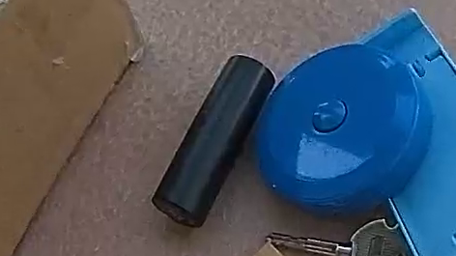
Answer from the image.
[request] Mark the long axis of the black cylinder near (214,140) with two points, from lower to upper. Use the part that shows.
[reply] (172,220) and (257,61)
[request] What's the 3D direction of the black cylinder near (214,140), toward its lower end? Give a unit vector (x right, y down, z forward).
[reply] [-0.44, 0.82, -0.38]
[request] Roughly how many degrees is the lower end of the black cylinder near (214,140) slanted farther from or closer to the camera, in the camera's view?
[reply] Closer to the camera by 21°.
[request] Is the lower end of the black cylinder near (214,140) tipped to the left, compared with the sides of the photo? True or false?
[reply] True.
